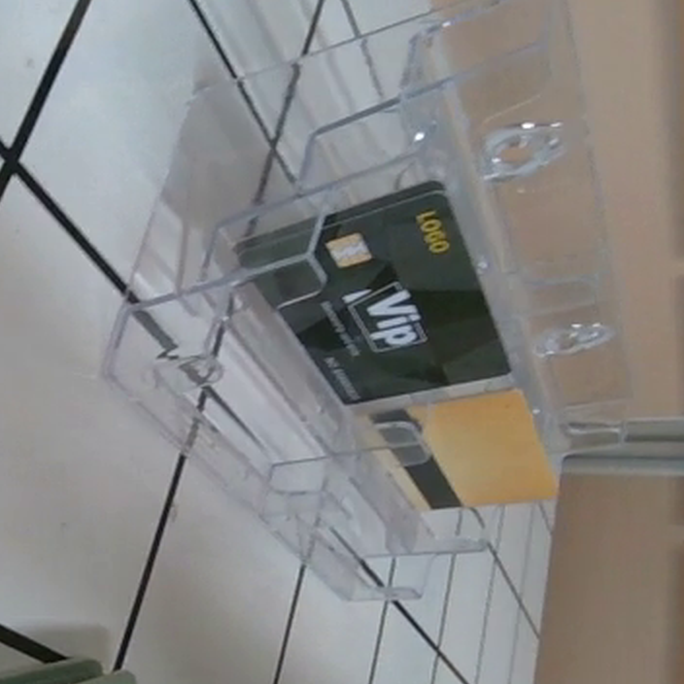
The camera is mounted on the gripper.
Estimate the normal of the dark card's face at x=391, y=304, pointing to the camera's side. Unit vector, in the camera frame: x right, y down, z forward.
(0.02, 0.81, -0.59)
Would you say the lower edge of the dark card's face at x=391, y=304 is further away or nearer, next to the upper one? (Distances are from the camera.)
further away
